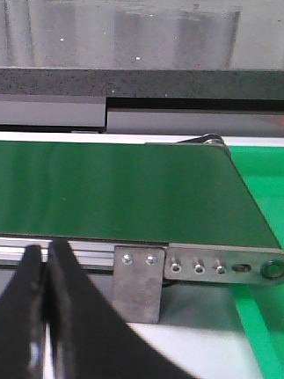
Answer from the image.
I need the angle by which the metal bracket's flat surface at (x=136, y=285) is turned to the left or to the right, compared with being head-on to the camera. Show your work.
Normal (right, down, forward): x=0.05, y=0.50, z=-0.86
Result: Right by 2 deg
